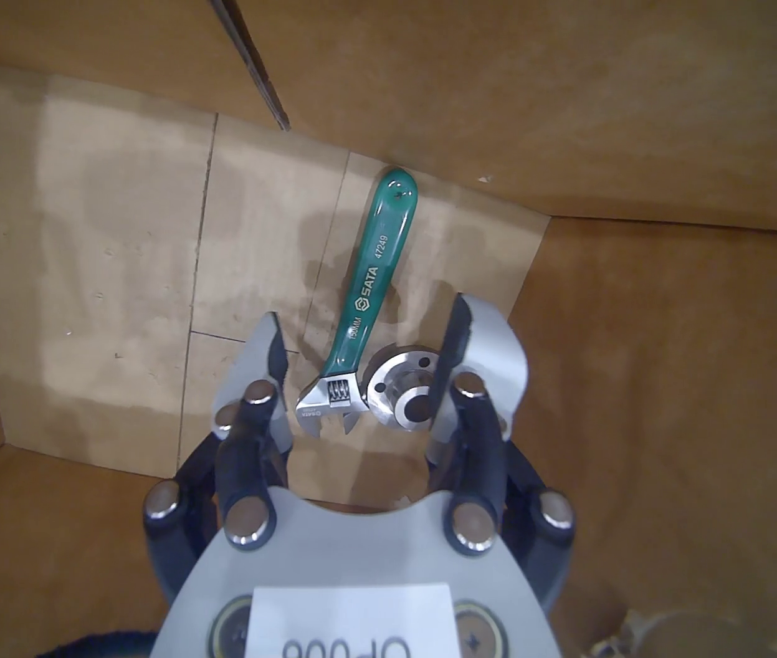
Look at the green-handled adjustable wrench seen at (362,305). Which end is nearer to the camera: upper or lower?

upper

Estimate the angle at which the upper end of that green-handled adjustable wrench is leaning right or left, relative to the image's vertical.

17 degrees right

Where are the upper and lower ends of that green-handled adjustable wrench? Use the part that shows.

(404,170) and (320,438)

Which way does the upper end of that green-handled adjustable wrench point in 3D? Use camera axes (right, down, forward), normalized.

x=0.31, y=-0.89, z=-0.34

